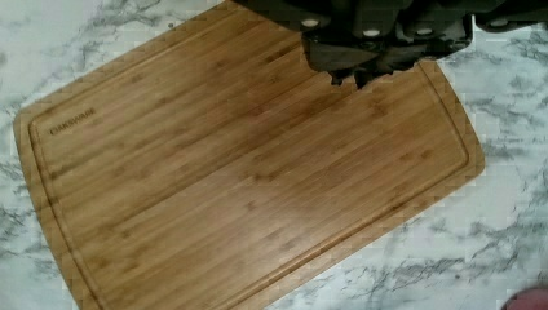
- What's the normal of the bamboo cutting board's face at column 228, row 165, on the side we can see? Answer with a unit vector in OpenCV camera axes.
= x=-0.02, y=-0.19, z=-0.98
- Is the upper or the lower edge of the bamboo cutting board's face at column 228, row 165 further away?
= upper
